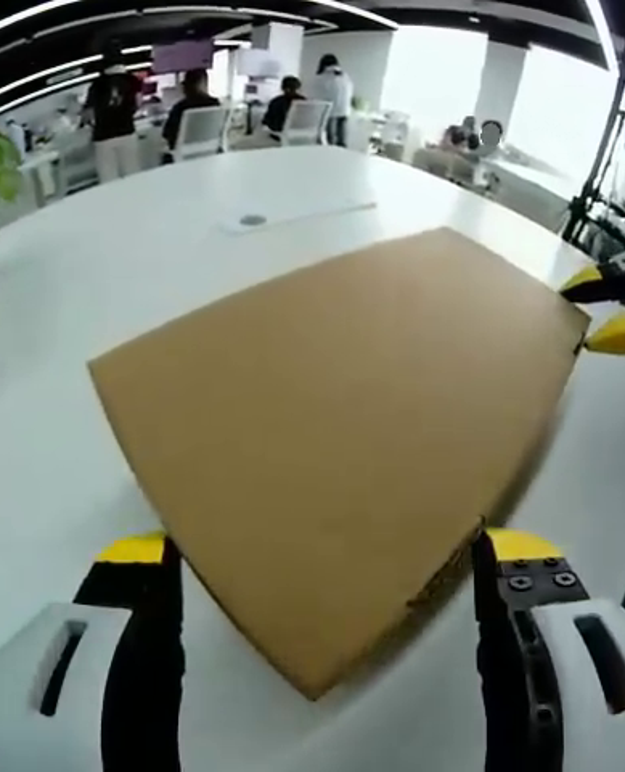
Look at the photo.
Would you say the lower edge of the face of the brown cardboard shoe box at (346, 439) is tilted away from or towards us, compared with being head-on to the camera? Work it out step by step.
Normal (right, down, forward): [0.06, -0.64, -0.76]
Result: towards
